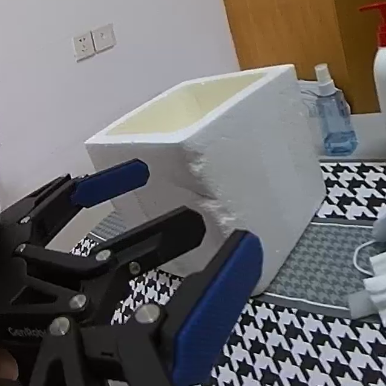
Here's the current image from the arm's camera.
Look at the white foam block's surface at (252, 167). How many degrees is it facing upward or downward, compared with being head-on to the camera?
1° downward.
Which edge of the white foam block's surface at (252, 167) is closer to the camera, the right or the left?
The left edge.
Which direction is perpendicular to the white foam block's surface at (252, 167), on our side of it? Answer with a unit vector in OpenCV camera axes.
x=0.66, y=0.05, z=-0.75
